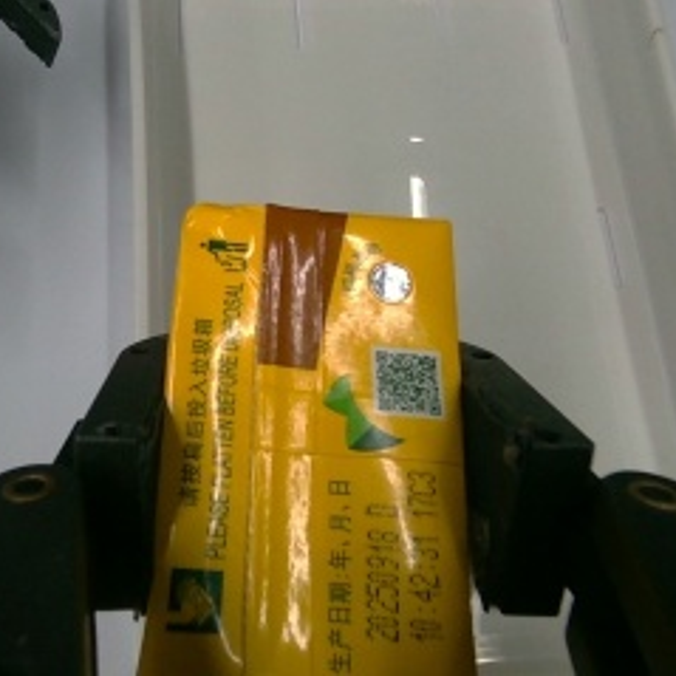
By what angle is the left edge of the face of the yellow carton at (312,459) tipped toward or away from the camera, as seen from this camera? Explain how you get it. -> Normal (right, down, forward): [0.15, -0.32, -0.94]
Result: 7° toward the camera.
